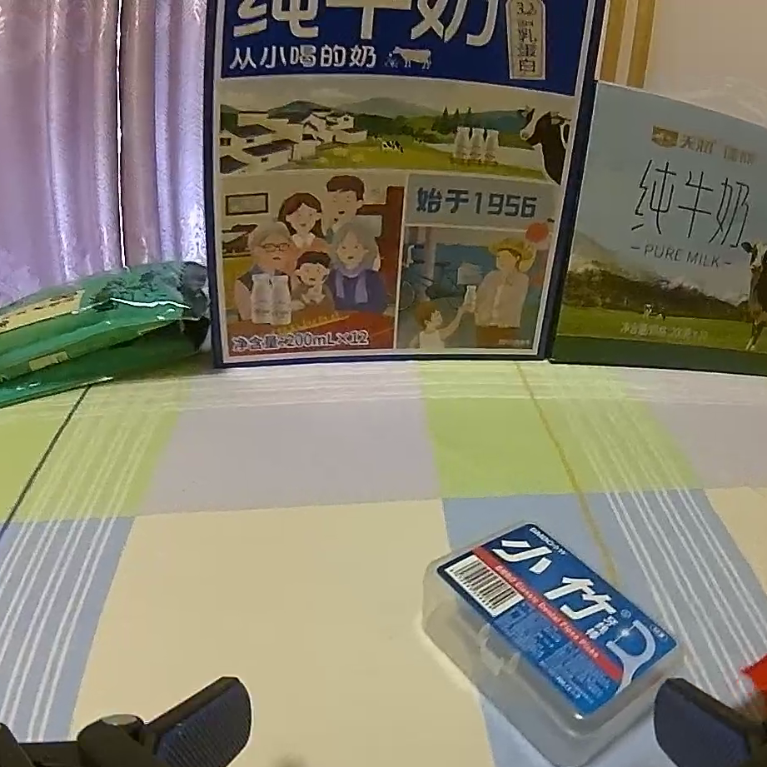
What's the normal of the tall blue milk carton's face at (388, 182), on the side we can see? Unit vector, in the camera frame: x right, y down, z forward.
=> [0.12, 0.46, -0.88]
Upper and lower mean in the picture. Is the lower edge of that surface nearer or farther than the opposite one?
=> Farther.
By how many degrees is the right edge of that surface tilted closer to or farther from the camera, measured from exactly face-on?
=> Farther by 7°.
